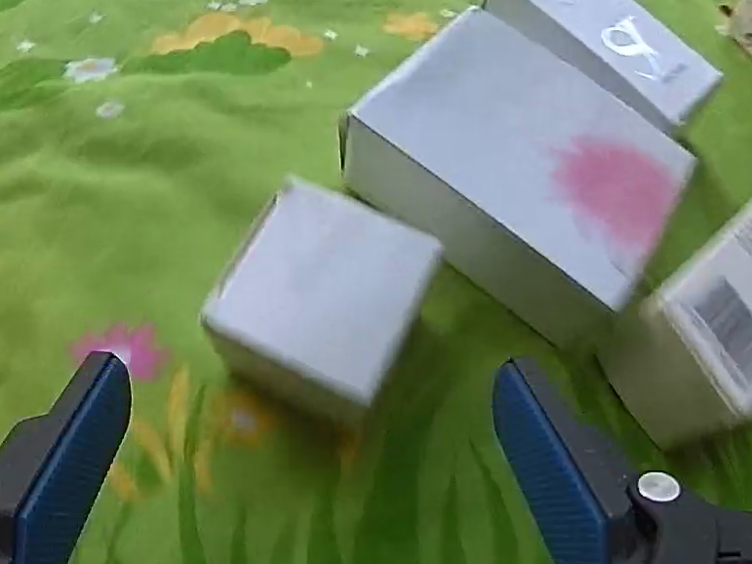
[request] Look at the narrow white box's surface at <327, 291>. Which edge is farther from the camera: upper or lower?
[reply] the upper edge
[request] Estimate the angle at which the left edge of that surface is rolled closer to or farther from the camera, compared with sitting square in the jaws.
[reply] 0°
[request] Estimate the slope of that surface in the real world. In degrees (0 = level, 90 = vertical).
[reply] 1°
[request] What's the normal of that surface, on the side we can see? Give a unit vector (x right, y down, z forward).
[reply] (0.11, -0.39, -0.91)
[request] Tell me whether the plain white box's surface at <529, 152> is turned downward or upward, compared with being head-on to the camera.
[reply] upward
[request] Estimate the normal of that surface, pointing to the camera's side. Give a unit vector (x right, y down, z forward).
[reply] (0.12, -0.39, -0.91)
